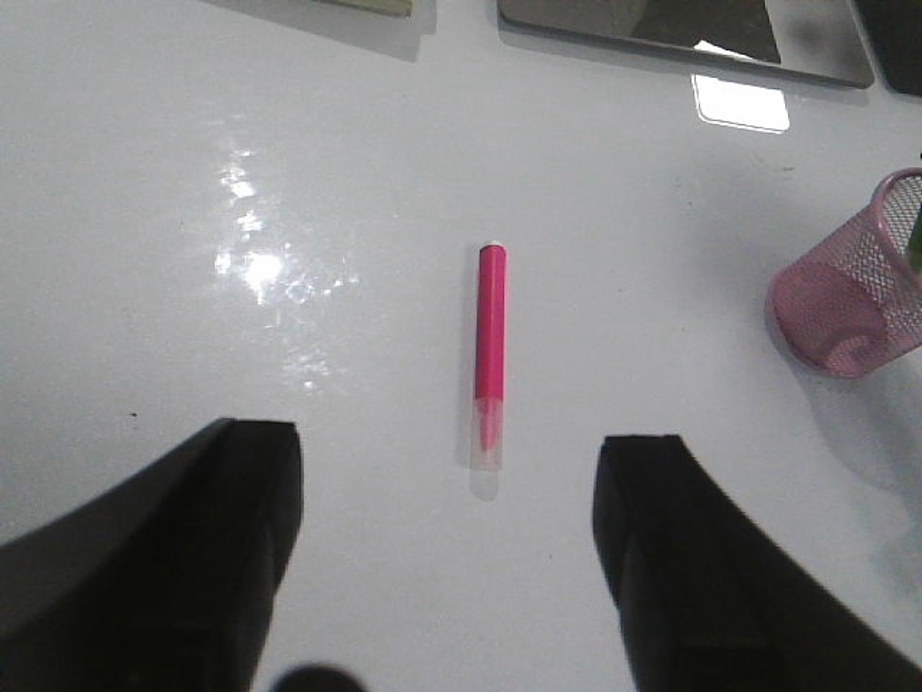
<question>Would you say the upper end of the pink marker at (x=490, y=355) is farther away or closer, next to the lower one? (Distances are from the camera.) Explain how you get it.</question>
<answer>Ends: upper (x=492, y=242); lower (x=487, y=469)
Axis, lower to upper (right, down, forward): [0.04, -0.92, 0.39]
Result: Farther away.</answer>
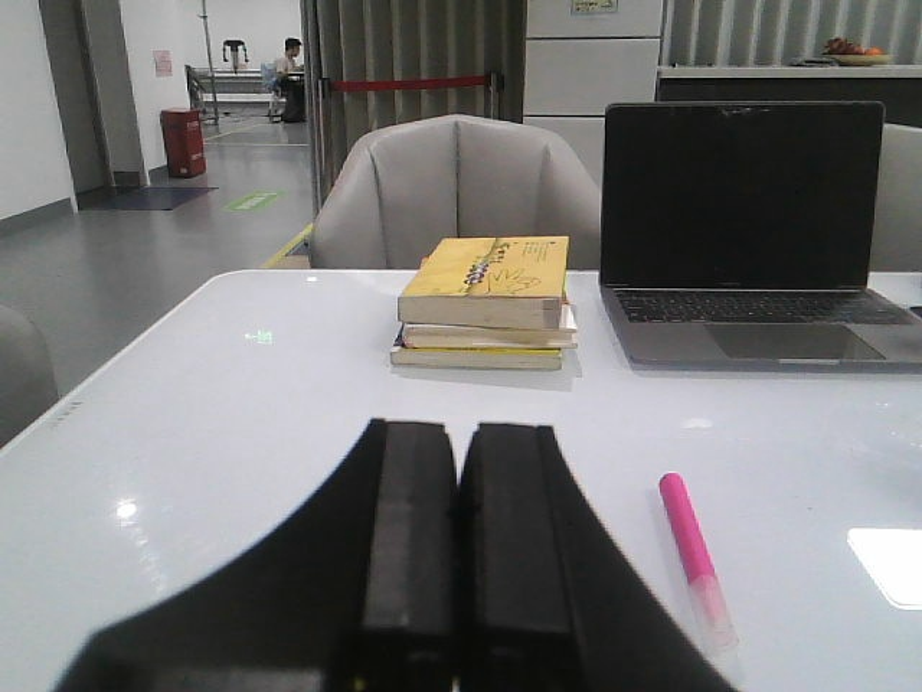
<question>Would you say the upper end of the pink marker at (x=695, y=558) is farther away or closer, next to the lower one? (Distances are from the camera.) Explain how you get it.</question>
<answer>Ends: upper (x=667, y=473); lower (x=725, y=651)
Axis, lower to upper (right, down, forward): [0.07, -0.44, 0.90]
Result: Farther away.</answer>
